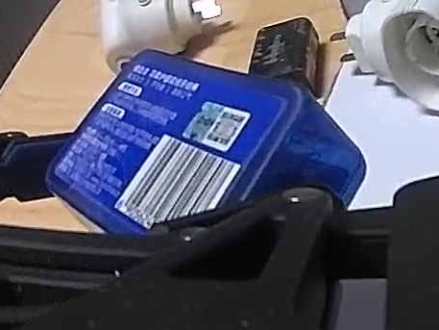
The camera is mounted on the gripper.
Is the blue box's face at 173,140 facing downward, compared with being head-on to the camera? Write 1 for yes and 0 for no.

0

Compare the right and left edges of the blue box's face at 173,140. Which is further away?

The left edge.

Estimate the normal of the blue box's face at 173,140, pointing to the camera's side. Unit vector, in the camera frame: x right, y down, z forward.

[-0.47, -0.64, -0.61]

